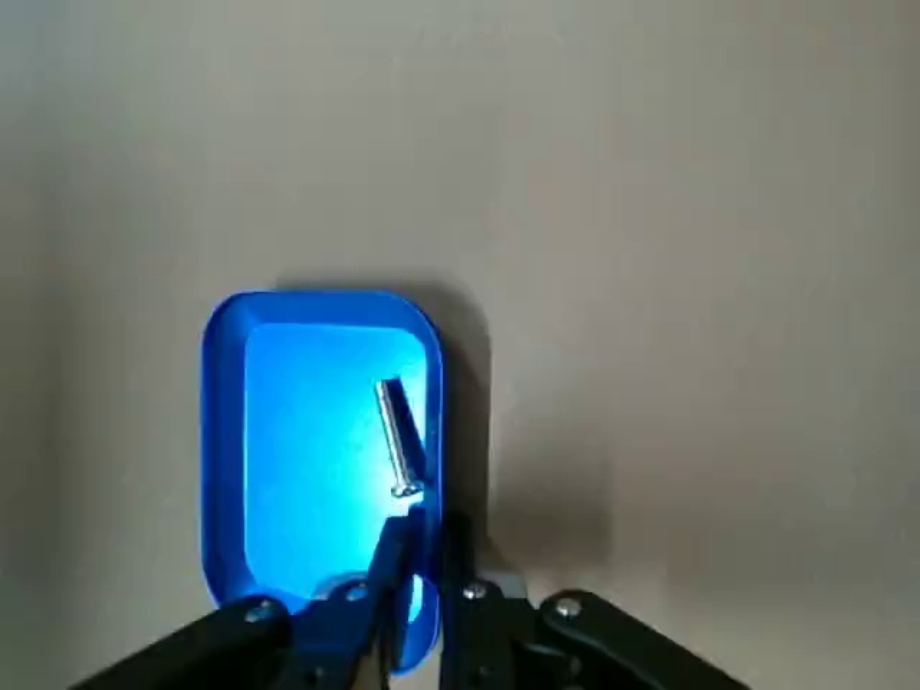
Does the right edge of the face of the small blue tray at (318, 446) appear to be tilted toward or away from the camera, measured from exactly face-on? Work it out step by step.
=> Normal (right, down, forward): (-0.33, 0.03, -0.94)
Result: Toward the camera.
